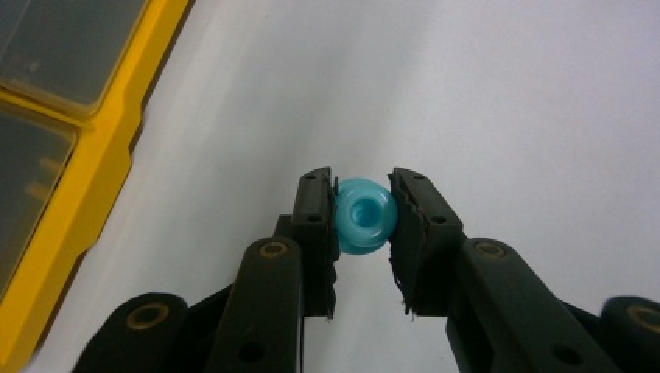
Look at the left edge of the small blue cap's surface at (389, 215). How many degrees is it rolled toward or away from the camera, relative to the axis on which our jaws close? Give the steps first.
Normal (right, down, forward): (0.03, -0.15, -0.99)
Line between the fingertips: (1.00, 0.00, 0.00)
Result: 2° toward.
